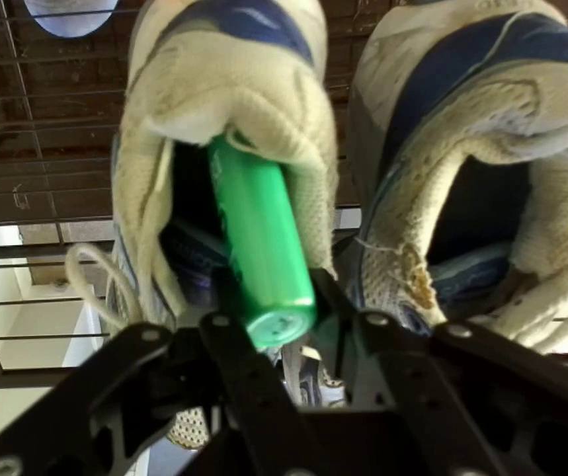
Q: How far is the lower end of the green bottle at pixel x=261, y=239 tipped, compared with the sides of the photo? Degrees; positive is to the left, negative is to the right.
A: -15
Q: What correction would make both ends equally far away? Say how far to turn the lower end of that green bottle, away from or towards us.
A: turn it away from us by 27°
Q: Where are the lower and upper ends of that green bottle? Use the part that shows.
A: x=290, y=347 and x=231, y=132
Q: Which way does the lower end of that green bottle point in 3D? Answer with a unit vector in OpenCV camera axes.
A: (0.26, 0.87, -0.42)
